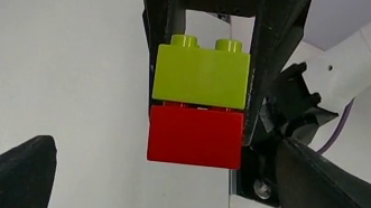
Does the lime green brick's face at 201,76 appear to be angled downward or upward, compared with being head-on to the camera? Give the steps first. Normal (right, down, forward): [-0.06, -0.10, -0.99]
Result: upward
